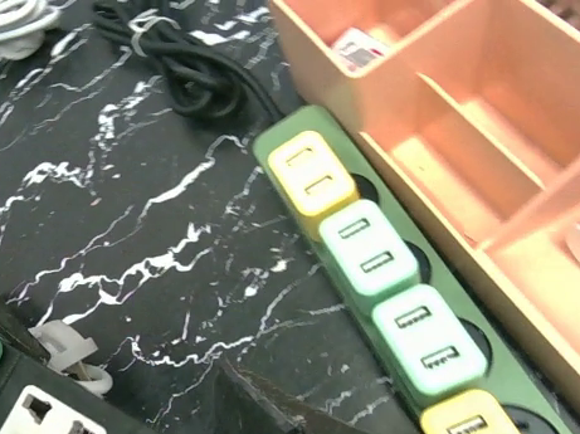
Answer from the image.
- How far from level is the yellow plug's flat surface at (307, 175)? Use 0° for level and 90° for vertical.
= 4 degrees
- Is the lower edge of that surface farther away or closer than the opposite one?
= closer
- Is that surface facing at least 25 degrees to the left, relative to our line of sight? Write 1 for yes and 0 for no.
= 0
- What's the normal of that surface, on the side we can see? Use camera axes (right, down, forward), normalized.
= x=-0.26, y=-0.38, z=-0.89
